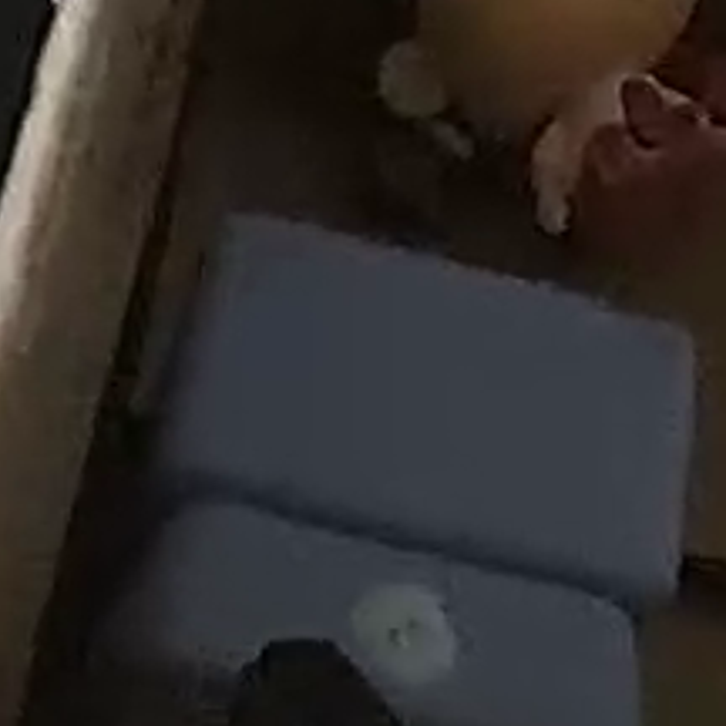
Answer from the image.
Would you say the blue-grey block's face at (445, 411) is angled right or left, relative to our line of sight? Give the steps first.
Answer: Normal (right, down, forward): (0.22, -0.48, -0.85)
Result: Right.
